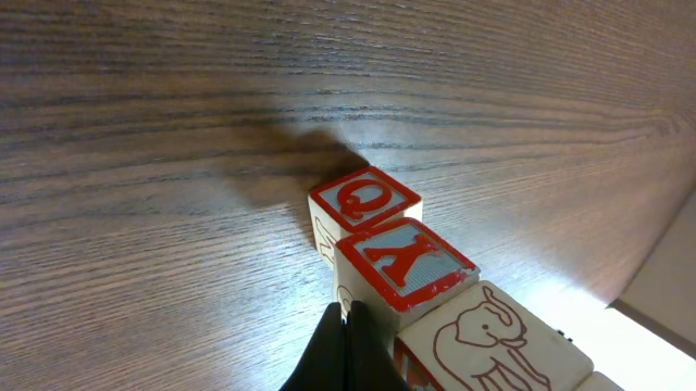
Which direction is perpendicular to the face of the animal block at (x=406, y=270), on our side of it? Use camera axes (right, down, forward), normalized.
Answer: [-0.01, -0.82, -0.58]
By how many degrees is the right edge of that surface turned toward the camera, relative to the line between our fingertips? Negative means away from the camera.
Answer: 1
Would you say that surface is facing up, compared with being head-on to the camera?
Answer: yep
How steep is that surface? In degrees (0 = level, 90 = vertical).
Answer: 88 degrees
